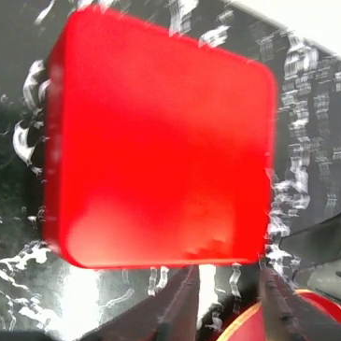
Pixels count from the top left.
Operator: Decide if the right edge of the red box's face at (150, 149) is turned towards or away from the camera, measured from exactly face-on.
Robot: away
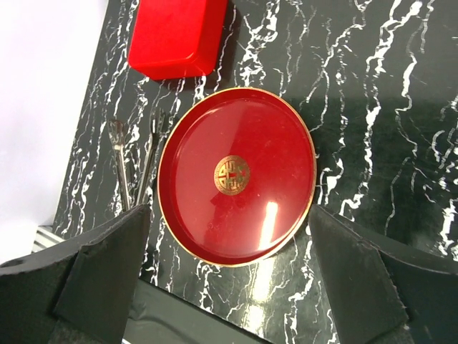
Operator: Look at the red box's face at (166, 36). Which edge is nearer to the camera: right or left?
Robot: right
